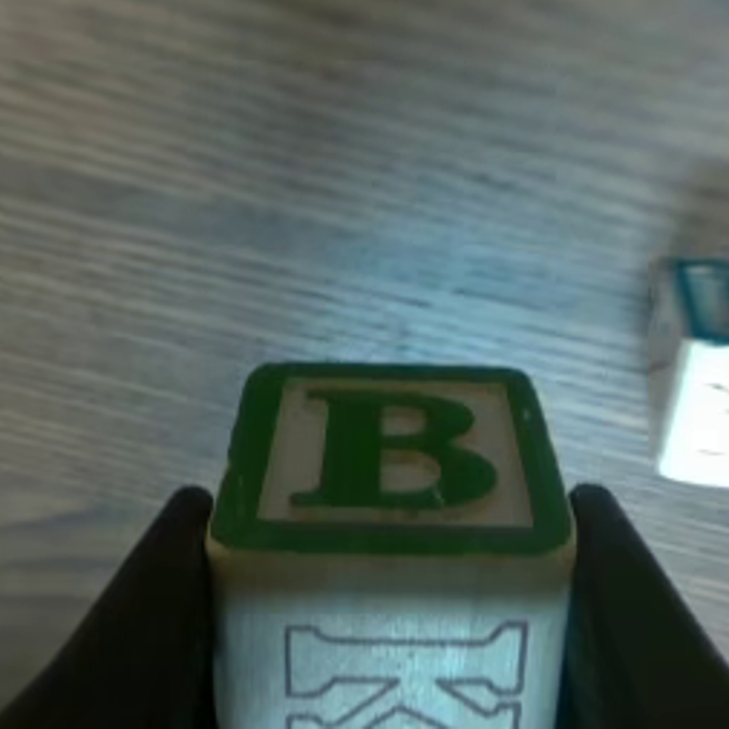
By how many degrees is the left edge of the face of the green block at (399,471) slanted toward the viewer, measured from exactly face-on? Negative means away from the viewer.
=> 2
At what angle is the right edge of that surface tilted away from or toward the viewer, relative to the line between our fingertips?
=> 0 degrees
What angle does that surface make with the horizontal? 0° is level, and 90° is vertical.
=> 86 degrees
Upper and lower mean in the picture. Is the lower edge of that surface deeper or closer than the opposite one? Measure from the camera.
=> closer
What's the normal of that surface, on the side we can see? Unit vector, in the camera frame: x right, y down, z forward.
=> x=0.00, y=-0.85, z=-0.52
